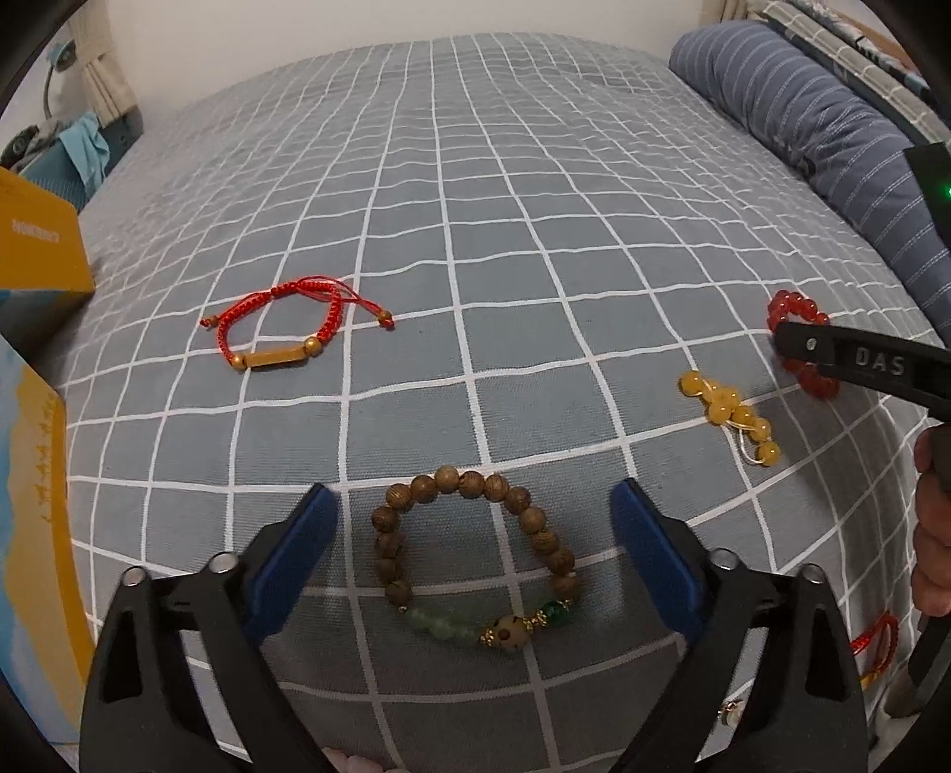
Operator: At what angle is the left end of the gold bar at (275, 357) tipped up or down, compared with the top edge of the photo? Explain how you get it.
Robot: Ends: left (244, 361); right (306, 352)
Result: Down by 8 degrees
